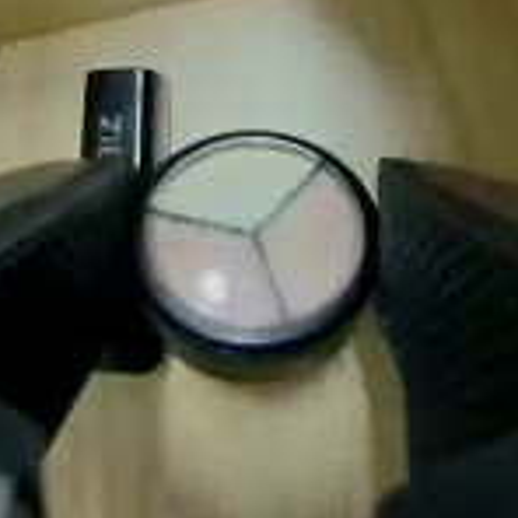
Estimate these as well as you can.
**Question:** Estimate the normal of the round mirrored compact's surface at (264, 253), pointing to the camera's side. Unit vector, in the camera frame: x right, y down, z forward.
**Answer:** (-0.01, -0.06, -1.00)

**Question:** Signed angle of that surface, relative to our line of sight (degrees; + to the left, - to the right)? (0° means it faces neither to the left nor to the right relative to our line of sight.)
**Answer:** 0

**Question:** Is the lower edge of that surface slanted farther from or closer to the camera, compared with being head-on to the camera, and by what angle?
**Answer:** 4° closer

